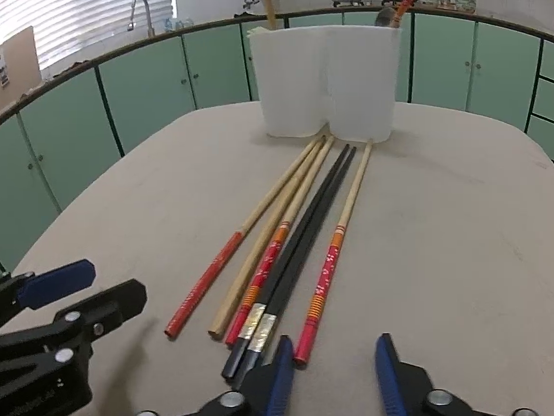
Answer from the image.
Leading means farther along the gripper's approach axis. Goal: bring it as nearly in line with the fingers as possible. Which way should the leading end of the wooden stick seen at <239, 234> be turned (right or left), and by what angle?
Turn it 18 degrees left.
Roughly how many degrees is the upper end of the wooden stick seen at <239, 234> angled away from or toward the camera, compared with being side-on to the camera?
47 degrees away from the camera.
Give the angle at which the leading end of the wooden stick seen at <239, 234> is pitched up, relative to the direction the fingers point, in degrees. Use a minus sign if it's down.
31
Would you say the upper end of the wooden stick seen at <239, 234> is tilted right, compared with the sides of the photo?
Yes.
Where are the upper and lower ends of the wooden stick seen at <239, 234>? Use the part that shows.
<320, 138> and <169, 338>
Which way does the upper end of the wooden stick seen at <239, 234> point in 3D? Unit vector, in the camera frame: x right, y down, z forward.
(0.41, -0.55, 0.72)
